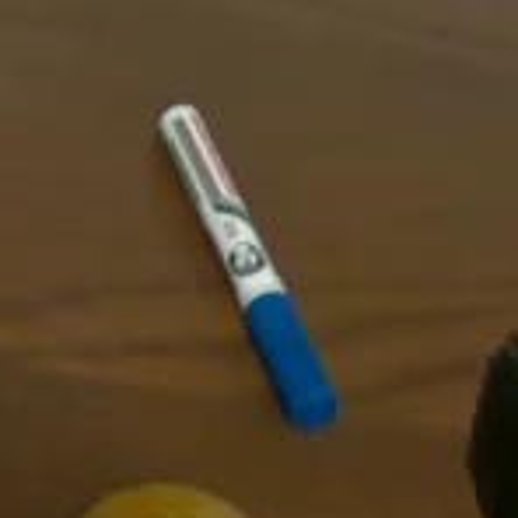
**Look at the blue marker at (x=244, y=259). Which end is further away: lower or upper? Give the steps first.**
Ends: upper (x=172, y=107); lower (x=322, y=425)
Axis, lower to upper (right, down, forward): (-0.32, -0.71, 0.63)
Result: upper

